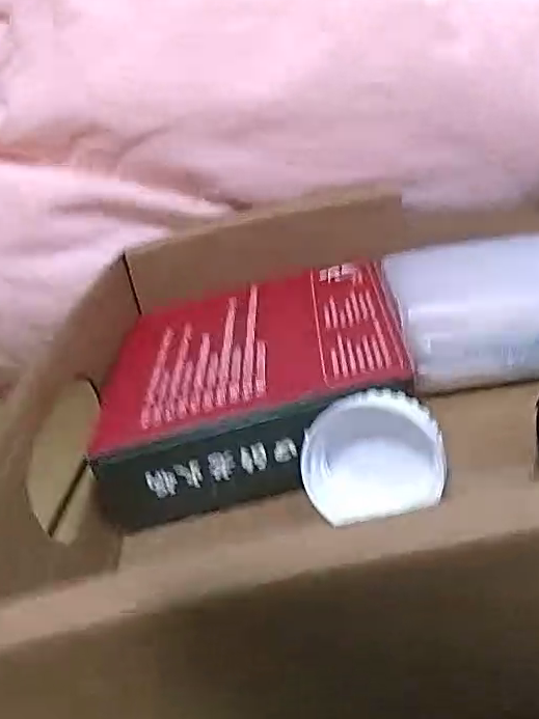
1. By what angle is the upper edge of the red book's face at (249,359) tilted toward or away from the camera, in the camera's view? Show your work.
Normal (right, down, forward): [-0.23, -0.85, -0.48]
Result: 61 degrees away.
